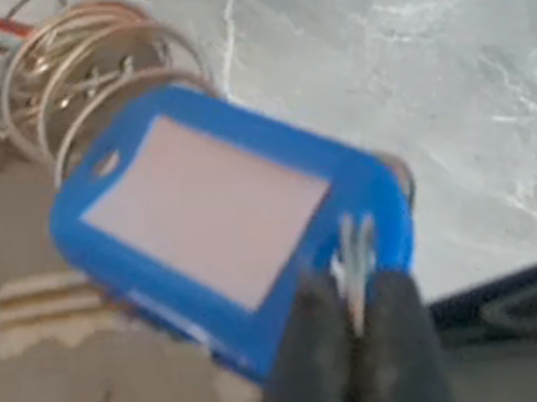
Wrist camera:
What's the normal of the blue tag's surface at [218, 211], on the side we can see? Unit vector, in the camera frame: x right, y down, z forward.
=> (-0.34, -0.55, -0.76)
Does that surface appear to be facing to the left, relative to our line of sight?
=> yes
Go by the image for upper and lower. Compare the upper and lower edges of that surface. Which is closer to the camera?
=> lower
